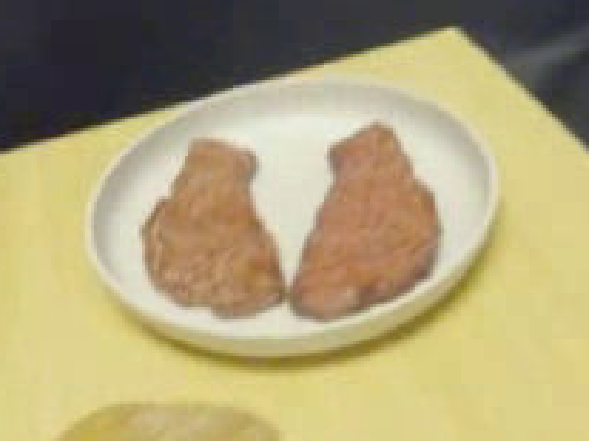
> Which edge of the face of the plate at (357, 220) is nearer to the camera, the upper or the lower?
the lower edge
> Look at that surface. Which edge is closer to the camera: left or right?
the right edge
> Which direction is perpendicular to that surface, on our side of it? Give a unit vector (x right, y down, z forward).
(-0.16, -0.71, -0.69)
